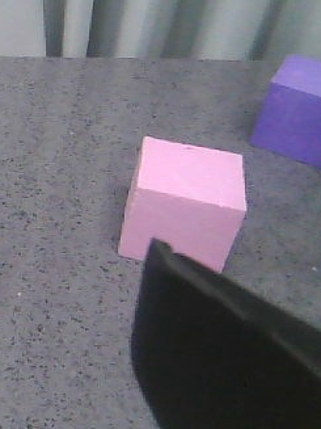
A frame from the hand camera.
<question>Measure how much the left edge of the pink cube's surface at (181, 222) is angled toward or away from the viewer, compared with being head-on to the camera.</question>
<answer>5° away</answer>
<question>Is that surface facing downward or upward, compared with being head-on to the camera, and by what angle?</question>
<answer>40° down</answer>
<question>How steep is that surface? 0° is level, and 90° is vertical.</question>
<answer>89°</answer>
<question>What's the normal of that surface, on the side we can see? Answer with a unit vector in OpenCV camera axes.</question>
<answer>x=-0.09, y=0.63, z=-0.77</answer>
